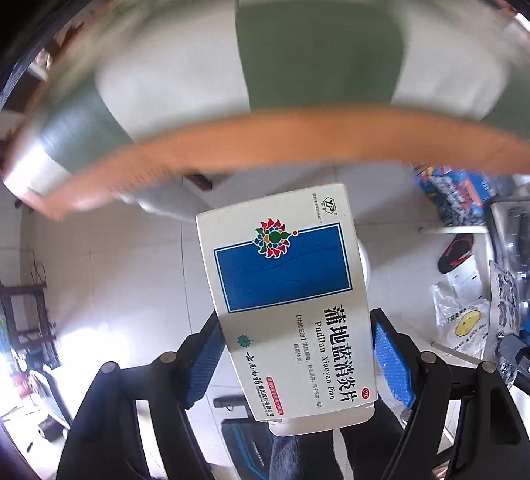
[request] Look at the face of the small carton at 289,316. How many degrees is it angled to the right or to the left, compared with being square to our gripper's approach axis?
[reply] Left by 3°.
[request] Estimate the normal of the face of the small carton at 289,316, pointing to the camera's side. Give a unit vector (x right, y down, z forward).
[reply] (-0.17, -0.04, -0.98)
